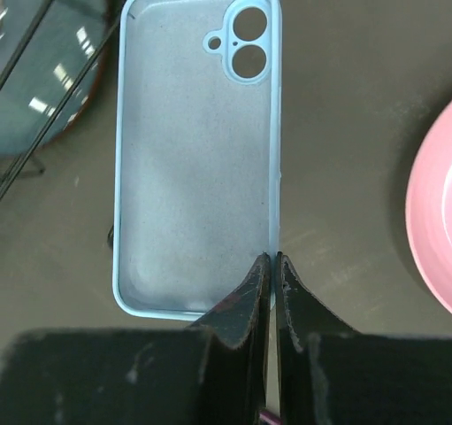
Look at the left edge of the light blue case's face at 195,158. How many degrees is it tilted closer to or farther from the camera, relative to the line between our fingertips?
farther by 8 degrees

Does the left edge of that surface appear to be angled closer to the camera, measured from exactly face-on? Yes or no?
no

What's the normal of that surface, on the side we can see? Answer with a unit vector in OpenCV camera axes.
[-0.28, -0.04, -0.96]

